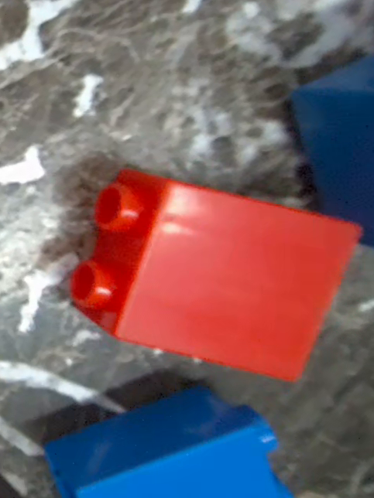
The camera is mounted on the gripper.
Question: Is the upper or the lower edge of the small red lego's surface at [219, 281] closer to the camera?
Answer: the upper edge

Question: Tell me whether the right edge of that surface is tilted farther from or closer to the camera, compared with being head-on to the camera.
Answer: farther from the camera

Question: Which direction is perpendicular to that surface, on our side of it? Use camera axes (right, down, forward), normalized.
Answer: (0.57, 0.26, -0.78)

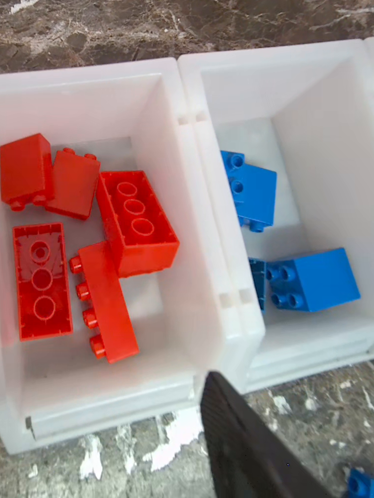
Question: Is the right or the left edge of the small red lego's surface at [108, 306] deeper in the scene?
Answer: the right edge

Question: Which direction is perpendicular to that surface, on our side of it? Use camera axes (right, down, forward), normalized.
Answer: (0.37, -0.11, -0.92)

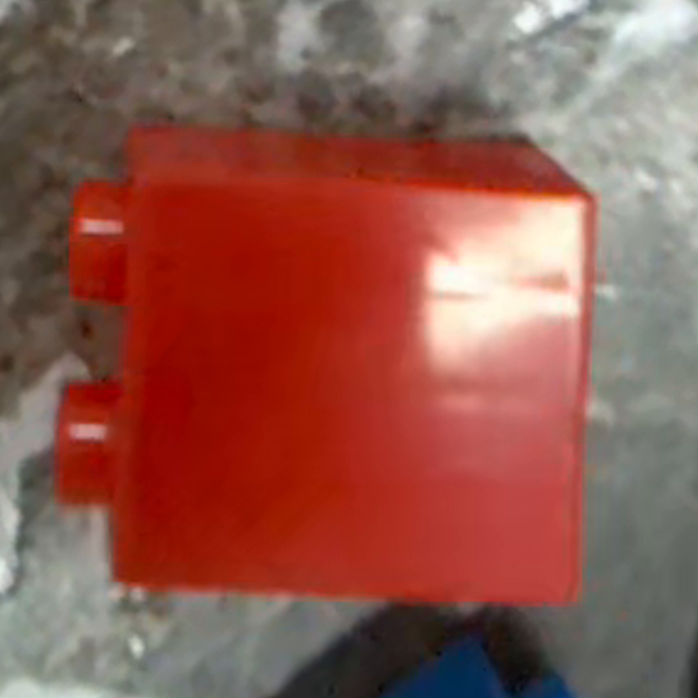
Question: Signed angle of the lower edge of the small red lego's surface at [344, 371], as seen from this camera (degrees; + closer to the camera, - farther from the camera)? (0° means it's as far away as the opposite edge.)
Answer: -21

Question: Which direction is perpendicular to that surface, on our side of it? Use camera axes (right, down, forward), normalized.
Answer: (0.18, 0.35, -0.92)

